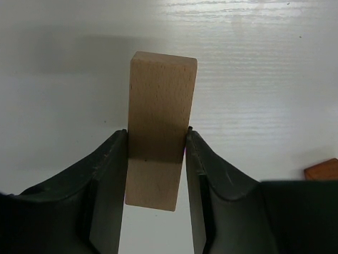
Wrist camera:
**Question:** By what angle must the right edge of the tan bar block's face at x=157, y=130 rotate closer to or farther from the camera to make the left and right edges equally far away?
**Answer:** turn it farther from the camera by 5°

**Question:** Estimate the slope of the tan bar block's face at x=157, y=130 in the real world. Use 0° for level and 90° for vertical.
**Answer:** 8°

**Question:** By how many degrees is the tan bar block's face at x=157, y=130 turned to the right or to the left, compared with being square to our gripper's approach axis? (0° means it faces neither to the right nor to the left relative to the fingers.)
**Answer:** to the left by 3°

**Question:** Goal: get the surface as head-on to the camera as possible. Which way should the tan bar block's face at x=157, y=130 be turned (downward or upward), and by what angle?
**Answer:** turn it upward by 30°

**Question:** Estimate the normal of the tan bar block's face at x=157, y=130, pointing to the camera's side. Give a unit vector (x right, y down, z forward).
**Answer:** (-0.04, 0.49, -0.87)

